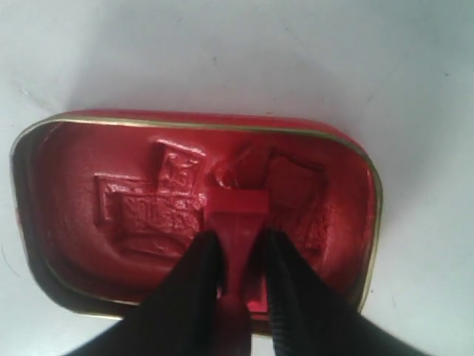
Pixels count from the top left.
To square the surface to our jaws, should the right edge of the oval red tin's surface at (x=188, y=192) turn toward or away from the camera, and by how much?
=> Turn it away from the camera by 8°.
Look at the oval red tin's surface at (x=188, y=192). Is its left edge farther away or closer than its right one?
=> Farther away.
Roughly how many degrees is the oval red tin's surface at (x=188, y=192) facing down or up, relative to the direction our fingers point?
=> Up by 4°.
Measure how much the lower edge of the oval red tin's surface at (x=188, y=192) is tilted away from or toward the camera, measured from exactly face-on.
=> Away by 22°.
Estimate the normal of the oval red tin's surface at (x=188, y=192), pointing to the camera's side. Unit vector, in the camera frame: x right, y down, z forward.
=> (-0.14, 0.32, -0.94)
